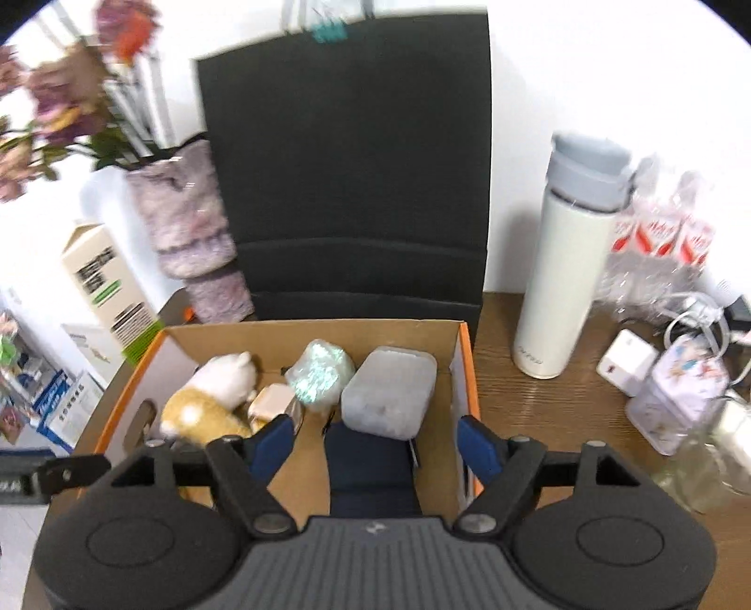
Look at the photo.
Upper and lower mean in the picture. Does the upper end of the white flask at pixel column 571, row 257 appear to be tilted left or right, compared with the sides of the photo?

Right.

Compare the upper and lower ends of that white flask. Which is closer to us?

Upper.

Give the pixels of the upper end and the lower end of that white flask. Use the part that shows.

column 594, row 136 and column 533, row 376

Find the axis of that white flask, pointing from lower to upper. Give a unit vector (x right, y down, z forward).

x=-0.11, y=-0.75, z=-0.65

